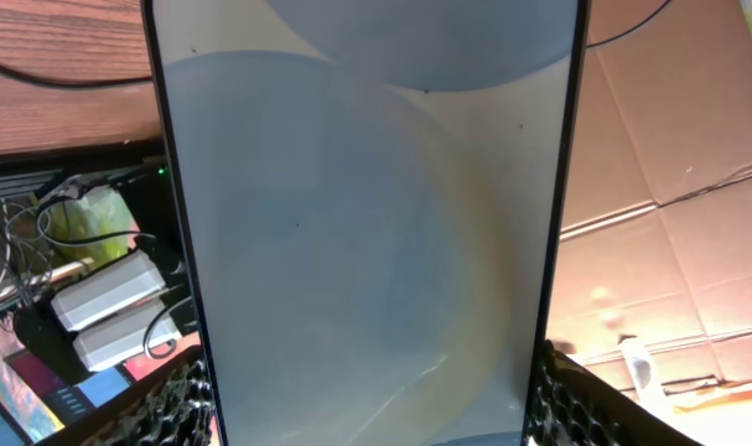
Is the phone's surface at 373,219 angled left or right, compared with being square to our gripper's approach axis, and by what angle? 0°
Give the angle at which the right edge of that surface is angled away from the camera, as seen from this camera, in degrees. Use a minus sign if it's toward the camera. -1
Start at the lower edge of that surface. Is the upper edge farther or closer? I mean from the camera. closer
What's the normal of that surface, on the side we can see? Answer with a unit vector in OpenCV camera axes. (-0.01, 0.30, -0.96)
